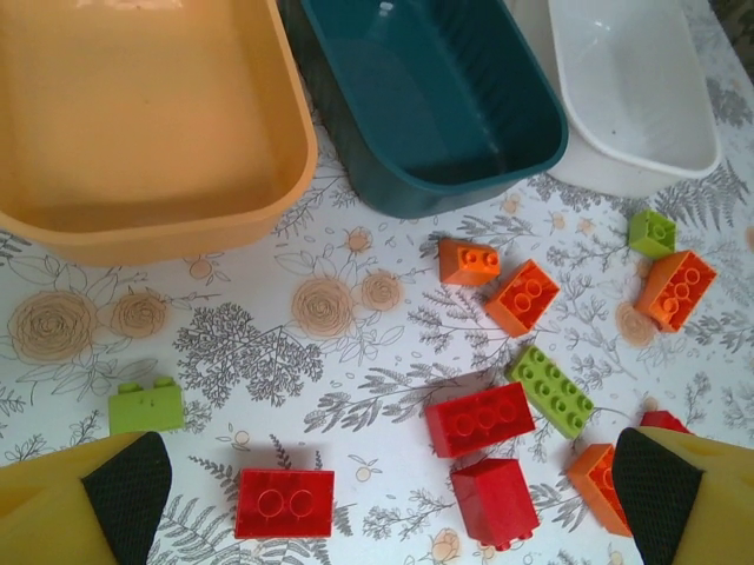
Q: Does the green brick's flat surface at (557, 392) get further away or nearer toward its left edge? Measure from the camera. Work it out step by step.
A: Normal (right, down, forward): x=0.28, y=-0.31, z=-0.91
Result: Nearer
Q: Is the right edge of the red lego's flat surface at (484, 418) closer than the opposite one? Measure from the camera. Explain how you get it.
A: Normal (right, down, forward): x=0.29, y=-0.32, z=-0.90
Result: No
